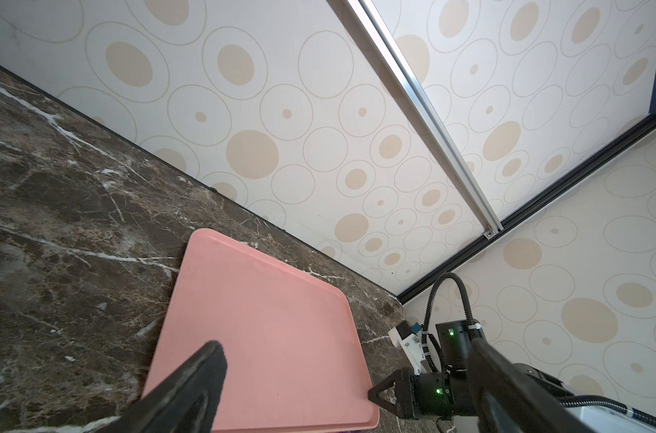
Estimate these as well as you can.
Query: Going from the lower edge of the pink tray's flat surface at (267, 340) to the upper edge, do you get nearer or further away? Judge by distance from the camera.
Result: further away
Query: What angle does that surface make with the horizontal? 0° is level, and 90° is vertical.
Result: 0 degrees
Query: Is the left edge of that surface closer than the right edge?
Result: yes
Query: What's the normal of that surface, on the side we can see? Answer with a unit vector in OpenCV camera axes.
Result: x=0.70, y=-0.63, z=-0.34
